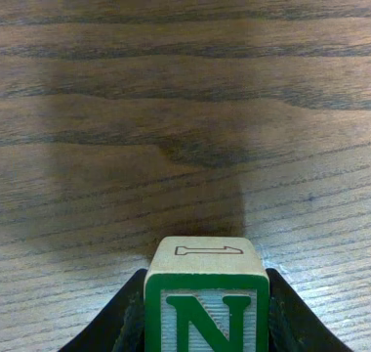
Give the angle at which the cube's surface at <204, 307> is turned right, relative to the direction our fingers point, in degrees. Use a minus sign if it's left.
1
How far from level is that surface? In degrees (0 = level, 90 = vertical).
10 degrees
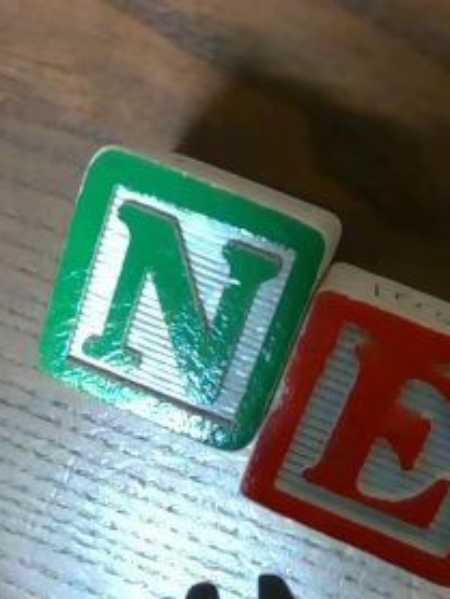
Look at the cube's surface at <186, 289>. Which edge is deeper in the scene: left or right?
left
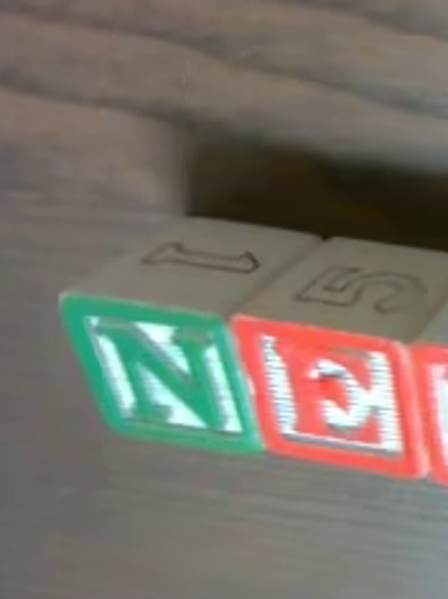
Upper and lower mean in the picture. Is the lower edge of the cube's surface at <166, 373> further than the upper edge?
yes
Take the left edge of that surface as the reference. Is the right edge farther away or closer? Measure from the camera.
closer
